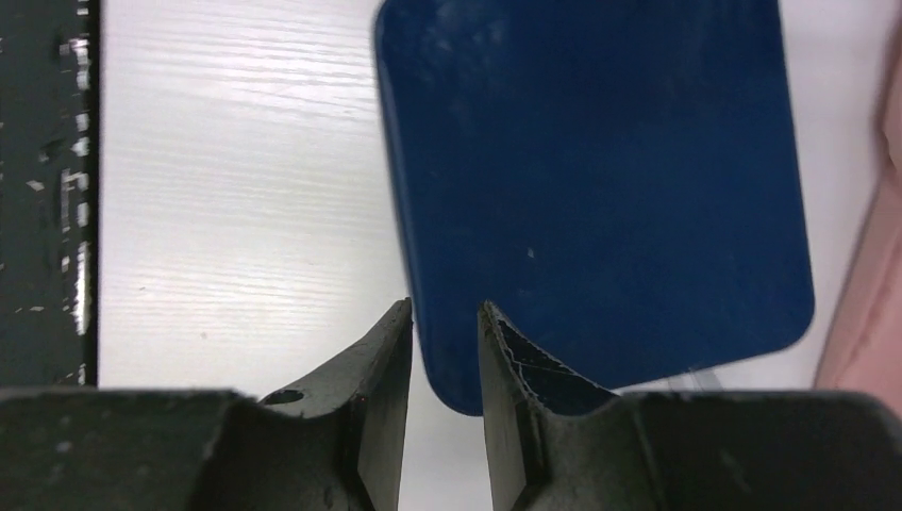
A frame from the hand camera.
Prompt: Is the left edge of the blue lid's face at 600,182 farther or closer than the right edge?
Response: Closer

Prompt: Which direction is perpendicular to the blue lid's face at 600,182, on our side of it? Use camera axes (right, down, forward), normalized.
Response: x=0.12, y=0.04, z=-0.99

